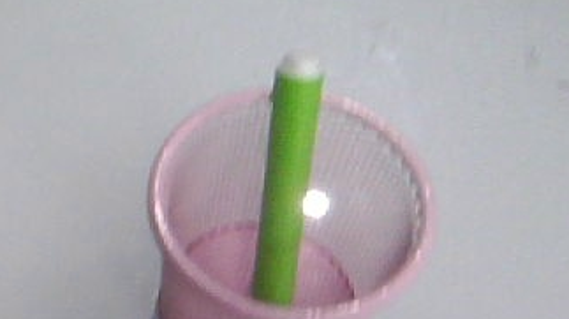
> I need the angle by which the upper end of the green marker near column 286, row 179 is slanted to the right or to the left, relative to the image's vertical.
Right by 6°
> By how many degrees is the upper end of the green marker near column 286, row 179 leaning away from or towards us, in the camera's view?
Towards by 30°
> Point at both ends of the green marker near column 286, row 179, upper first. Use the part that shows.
column 300, row 54 and column 272, row 303
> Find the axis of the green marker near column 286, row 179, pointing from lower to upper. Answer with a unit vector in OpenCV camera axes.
[0.09, -0.88, -0.47]
